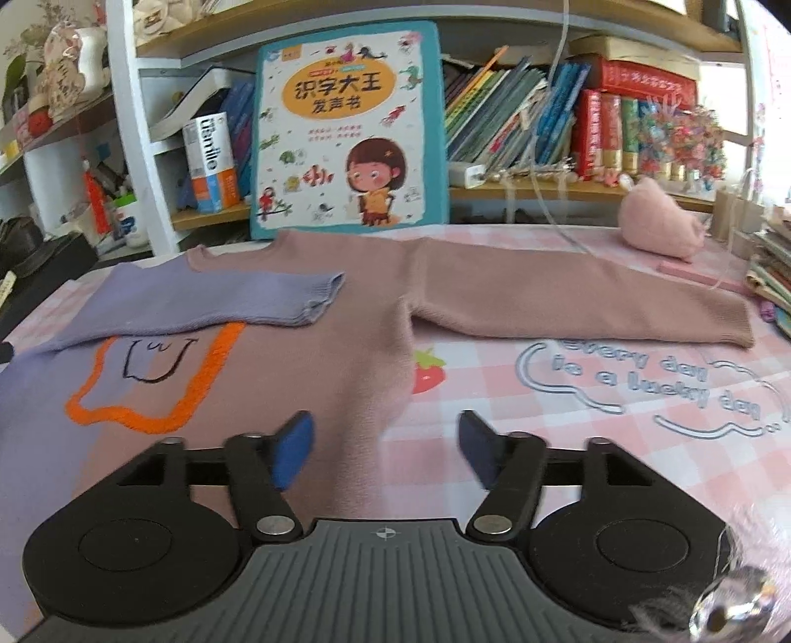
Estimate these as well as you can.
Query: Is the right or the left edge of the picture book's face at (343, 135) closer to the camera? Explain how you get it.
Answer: Normal (right, down, forward): (-0.15, 0.21, -0.96)
Result: Right
